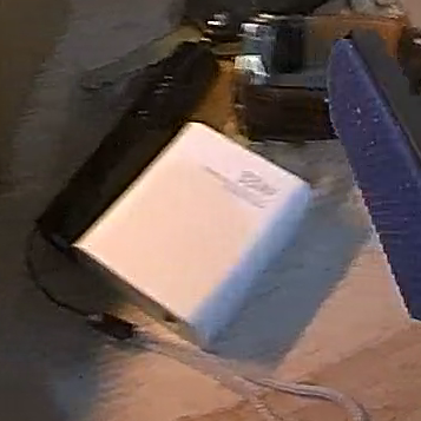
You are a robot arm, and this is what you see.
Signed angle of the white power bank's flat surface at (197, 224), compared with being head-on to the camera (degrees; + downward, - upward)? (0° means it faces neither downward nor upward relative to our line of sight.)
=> -24
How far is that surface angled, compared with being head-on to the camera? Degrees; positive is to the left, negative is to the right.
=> 4
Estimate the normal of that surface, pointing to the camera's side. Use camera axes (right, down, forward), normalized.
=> x=-0.05, y=-0.42, z=-0.90
